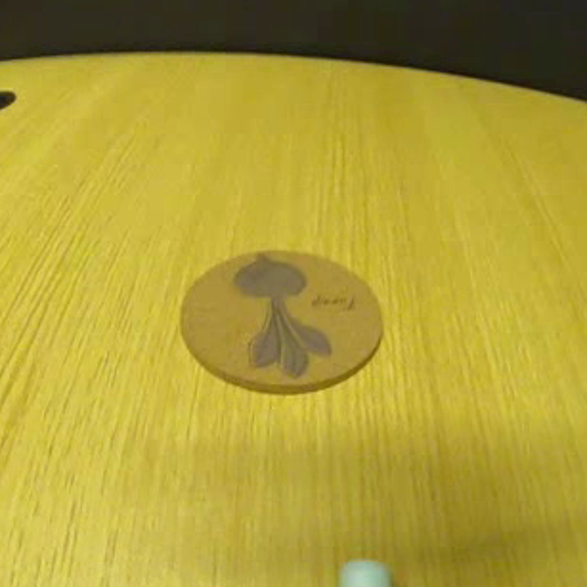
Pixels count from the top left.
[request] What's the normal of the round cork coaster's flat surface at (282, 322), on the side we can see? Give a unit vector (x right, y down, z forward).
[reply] [0.04, -0.73, -0.68]
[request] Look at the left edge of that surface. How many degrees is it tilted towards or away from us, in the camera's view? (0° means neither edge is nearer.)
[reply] towards by 2 degrees
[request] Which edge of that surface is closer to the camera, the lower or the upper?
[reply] lower
